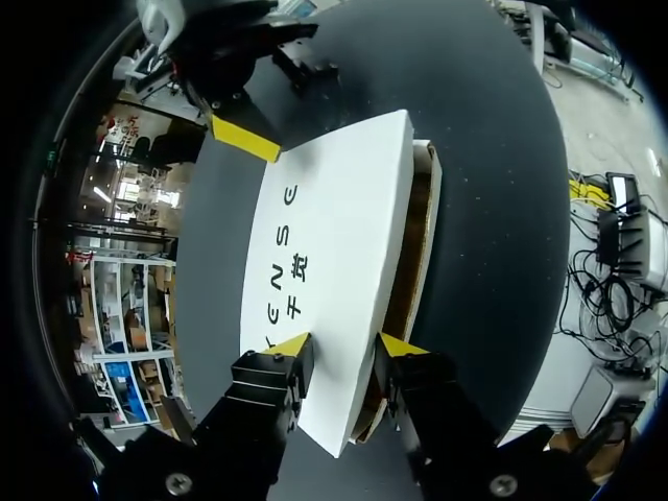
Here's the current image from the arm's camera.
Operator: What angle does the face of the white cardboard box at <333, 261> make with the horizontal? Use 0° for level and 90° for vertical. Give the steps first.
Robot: Normal (right, down, forward): x=-0.66, y=-0.09, z=-0.75
Up: x=-0.59, y=-0.10, z=-0.80
Result: 5°
